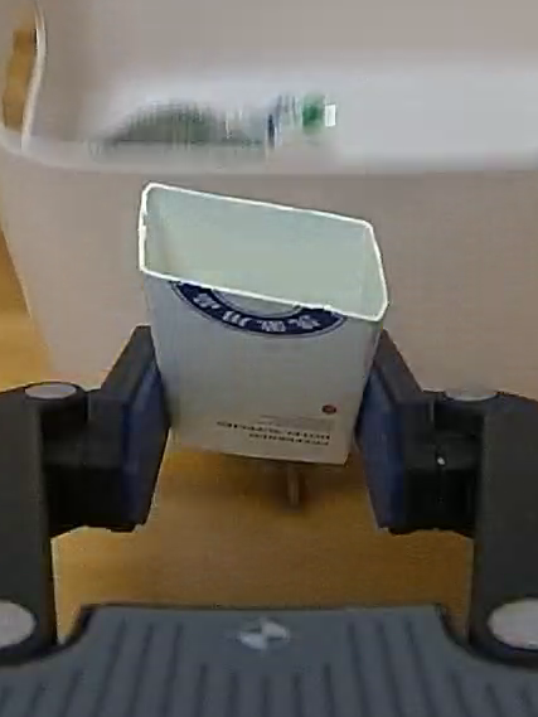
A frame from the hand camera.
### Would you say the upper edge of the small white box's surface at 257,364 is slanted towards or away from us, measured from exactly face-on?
Towards us

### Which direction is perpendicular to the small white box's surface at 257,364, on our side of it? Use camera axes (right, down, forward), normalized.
[-0.12, 0.75, -0.65]

